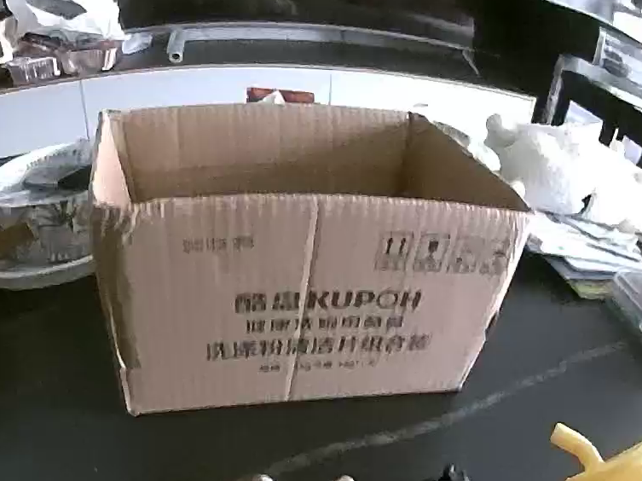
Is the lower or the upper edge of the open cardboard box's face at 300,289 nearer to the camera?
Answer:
upper
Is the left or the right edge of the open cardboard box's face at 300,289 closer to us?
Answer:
left
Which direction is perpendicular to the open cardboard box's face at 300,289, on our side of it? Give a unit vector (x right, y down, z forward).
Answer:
(0.24, 0.55, -0.80)
